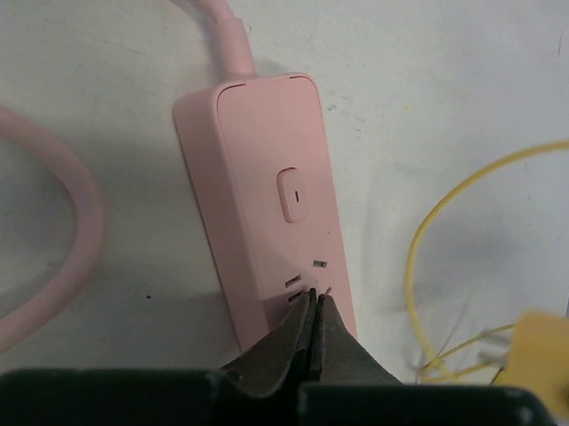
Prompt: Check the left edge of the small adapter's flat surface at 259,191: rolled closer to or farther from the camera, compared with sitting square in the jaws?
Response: Closer

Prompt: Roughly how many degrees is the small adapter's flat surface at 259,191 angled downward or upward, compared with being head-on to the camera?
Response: 4° down

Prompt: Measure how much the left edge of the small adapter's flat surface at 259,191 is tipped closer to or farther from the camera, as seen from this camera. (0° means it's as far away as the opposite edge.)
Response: 37° closer

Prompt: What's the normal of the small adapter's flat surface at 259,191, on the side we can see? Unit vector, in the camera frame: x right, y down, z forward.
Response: x=0.65, y=0.10, z=-0.75

